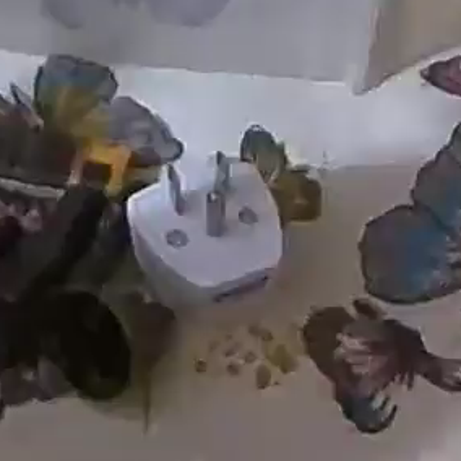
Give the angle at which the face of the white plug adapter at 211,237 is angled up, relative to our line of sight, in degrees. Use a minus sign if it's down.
21
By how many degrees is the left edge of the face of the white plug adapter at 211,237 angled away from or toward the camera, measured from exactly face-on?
Toward by 1°
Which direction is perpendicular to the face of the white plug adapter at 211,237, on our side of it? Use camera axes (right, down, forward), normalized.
x=0.03, y=-0.37, z=-0.93
